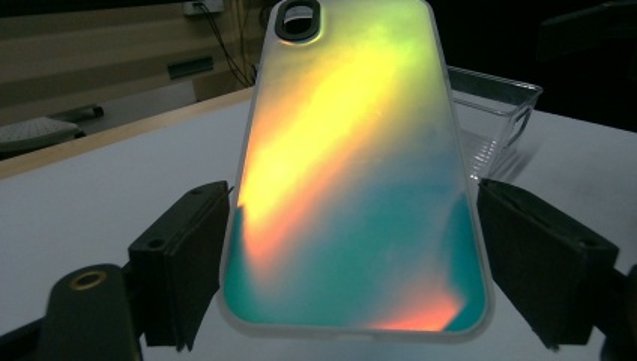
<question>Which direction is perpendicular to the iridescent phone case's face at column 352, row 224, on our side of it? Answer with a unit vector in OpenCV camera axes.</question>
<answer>[-0.05, -0.34, -0.94]</answer>
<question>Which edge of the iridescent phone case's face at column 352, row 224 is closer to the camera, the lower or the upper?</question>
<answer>The lower edge.</answer>
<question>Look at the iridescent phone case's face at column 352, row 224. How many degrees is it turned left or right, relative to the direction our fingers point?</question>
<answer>3 degrees left.</answer>
